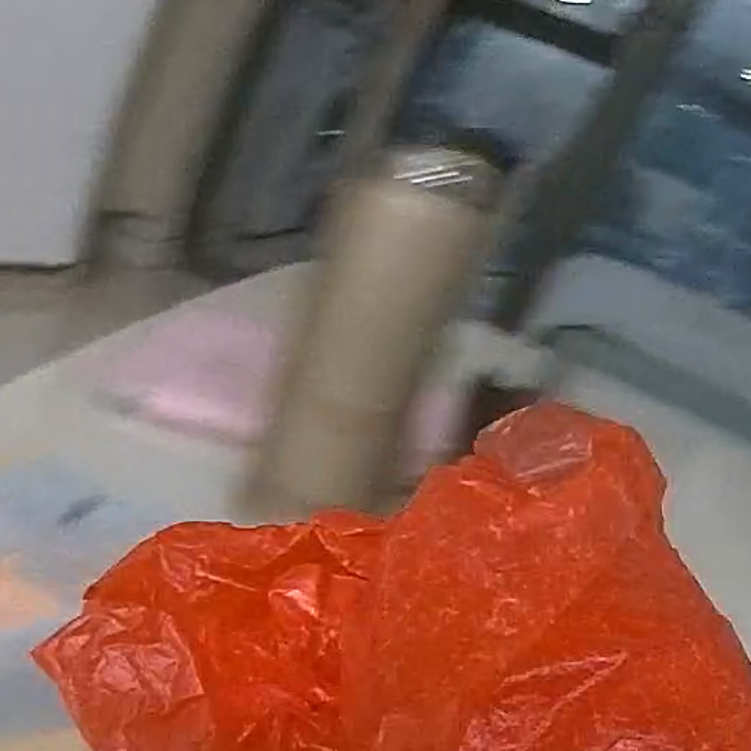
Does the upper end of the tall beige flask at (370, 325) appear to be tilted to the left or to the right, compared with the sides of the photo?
Right.
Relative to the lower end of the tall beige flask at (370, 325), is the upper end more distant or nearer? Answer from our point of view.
Nearer.
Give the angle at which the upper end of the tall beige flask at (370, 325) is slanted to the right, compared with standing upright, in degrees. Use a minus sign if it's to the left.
-2
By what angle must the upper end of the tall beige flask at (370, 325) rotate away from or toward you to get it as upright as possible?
0 degrees.
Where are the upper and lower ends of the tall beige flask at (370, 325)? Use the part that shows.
(440, 141) and (311, 514)
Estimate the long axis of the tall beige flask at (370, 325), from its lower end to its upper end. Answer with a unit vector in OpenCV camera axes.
[0.29, -0.92, -0.28]
